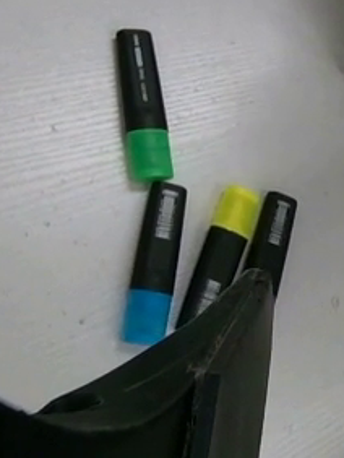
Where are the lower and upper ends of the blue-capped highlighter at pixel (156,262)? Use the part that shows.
(142,344) and (170,183)
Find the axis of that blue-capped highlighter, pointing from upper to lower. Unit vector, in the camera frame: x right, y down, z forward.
(-0.16, 0.96, -0.24)
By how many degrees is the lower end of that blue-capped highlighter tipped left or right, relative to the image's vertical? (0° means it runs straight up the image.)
10° left
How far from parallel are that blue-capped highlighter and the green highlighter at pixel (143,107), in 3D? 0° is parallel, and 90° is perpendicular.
16°
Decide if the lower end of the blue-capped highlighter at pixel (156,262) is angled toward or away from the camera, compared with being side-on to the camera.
toward
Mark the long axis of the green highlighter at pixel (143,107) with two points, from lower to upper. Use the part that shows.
(152,182) and (134,29)
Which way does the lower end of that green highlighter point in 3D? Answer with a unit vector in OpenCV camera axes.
(0.12, 0.98, -0.16)
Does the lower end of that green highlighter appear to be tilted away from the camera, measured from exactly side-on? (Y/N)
N
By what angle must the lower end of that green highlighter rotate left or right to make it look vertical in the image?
turn it 6° left
